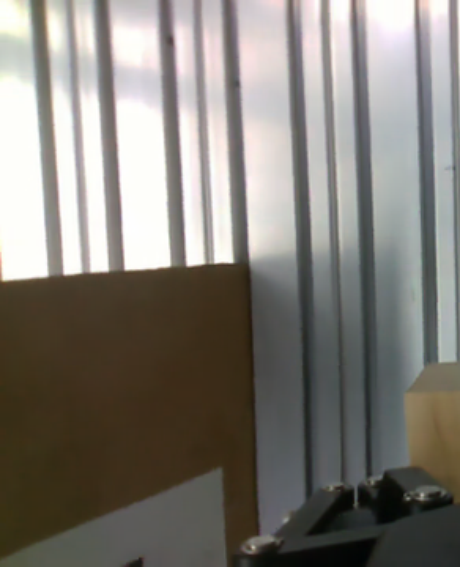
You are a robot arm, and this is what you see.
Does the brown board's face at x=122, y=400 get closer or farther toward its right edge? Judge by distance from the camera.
Farther
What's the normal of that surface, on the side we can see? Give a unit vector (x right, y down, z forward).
(0.73, 0.03, -0.68)
